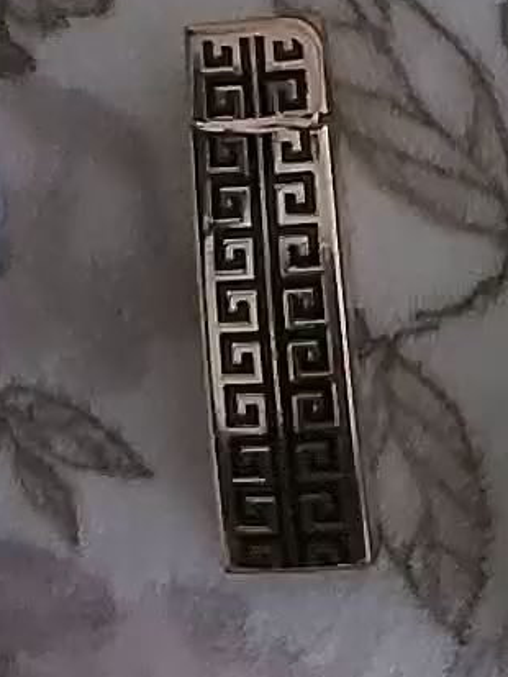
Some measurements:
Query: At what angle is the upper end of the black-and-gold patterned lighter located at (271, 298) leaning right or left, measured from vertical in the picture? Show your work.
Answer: Ends: upper (255, 17); lower (296, 573)
Result: 4° left
